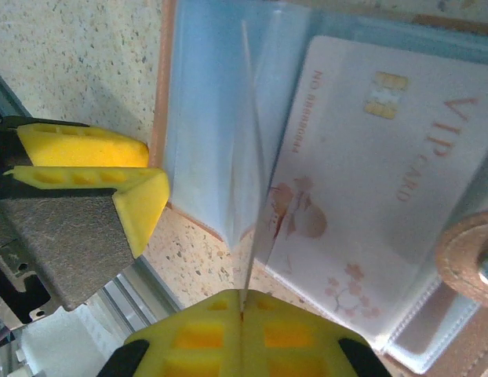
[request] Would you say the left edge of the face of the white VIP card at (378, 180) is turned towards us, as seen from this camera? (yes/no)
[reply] No.
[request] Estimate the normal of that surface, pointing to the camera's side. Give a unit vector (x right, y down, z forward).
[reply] (-0.63, 0.14, -0.76)
